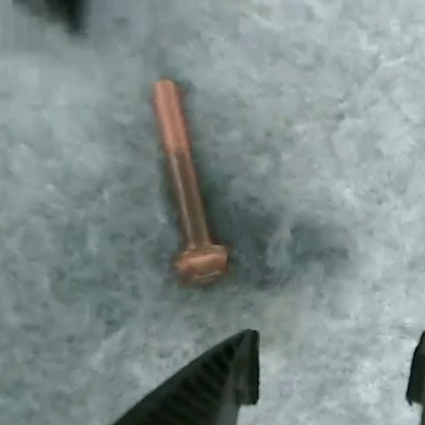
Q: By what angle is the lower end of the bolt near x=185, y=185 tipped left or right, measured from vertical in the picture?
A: Right by 13 degrees.
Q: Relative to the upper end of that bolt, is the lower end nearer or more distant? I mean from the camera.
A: Nearer.
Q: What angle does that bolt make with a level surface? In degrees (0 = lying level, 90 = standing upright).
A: 2 degrees.
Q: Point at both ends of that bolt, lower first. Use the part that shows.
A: x=207, y=283 and x=160, y=80
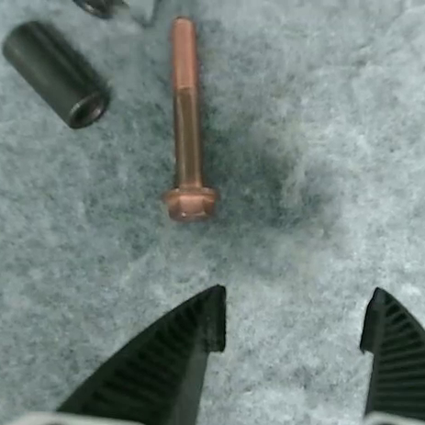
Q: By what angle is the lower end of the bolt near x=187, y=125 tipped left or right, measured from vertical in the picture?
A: Right by 2 degrees.
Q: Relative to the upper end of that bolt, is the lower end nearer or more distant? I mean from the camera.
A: Nearer.
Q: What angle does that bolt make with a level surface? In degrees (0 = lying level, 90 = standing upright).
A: 5 degrees.
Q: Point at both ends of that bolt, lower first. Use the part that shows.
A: x=191, y=220 and x=183, y=17
